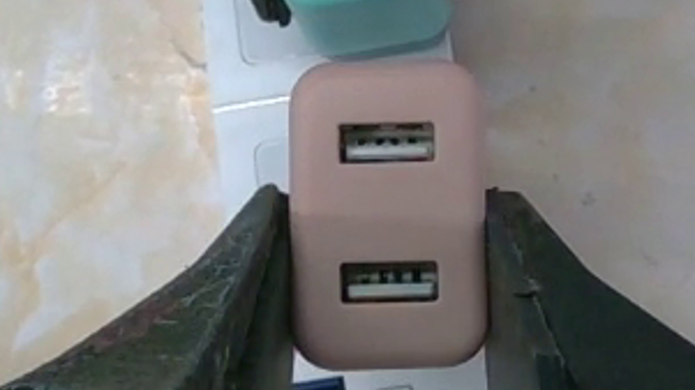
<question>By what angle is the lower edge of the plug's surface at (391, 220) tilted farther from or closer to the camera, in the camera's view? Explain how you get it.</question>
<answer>Normal (right, down, forward): x=-0.04, y=-0.04, z=-1.00
Result: 1 degree closer to the camera</answer>
